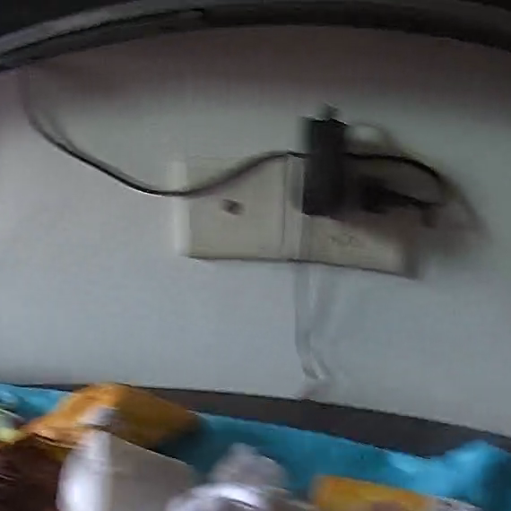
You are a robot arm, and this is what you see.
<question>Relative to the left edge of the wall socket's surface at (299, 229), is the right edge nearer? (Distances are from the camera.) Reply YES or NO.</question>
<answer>YES</answer>
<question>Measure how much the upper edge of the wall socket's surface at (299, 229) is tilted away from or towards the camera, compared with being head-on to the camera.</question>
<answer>5 deg towards the camera</answer>
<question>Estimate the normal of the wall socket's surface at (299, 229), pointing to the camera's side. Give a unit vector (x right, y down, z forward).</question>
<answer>(-0.22, 0.14, -0.96)</answer>
